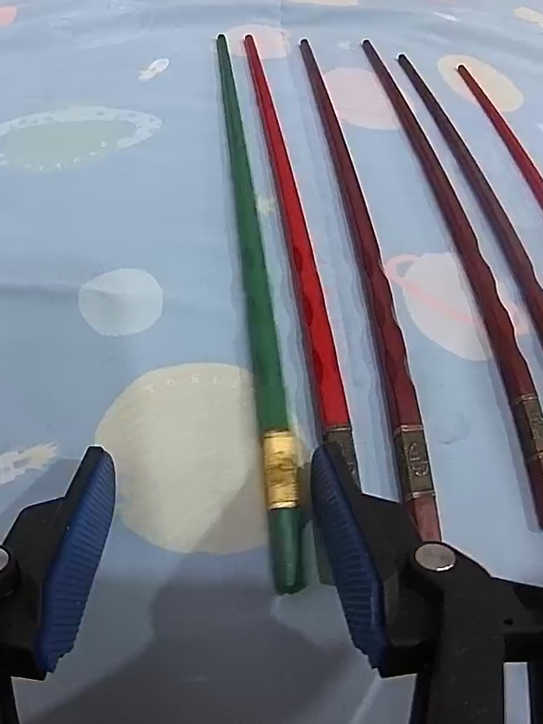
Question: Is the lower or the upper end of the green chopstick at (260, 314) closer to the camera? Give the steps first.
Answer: Ends: upper (218, 36); lower (292, 594)
Axis, lower to upper (right, down, forward): x=-0.12, y=-0.88, z=0.46
Result: the lower end

